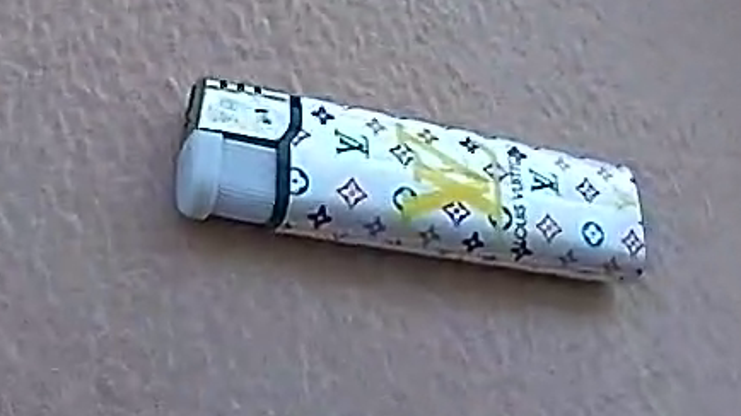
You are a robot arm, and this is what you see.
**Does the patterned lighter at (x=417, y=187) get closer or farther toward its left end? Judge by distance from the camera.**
Closer

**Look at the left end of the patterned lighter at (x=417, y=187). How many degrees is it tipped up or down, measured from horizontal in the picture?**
12 deg up

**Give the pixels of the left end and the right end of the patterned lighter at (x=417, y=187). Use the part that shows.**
(x=182, y=140) and (x=650, y=237)

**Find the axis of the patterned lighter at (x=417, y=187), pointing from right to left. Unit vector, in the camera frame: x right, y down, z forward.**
(-0.92, -0.18, -0.35)

